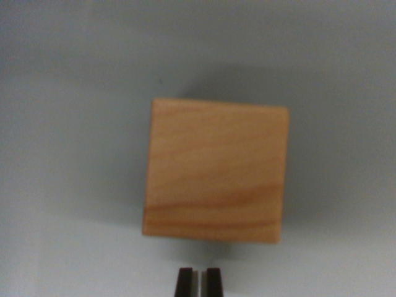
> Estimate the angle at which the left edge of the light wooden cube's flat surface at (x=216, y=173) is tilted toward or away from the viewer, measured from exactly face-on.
toward the viewer by 4°
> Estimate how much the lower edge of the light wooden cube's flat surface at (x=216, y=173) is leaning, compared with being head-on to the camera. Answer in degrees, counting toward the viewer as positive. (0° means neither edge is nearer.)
-5
